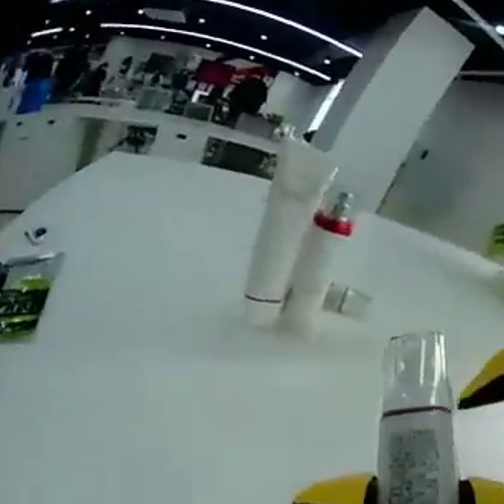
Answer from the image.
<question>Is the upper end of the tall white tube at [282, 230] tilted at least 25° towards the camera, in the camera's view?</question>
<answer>no</answer>
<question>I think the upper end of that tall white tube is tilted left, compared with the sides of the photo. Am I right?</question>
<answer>no</answer>
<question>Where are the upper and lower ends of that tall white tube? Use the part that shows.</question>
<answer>[314, 144] and [259, 319]</answer>
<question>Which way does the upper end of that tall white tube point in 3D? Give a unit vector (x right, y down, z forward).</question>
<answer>x=0.22, y=-0.92, z=-0.34</answer>
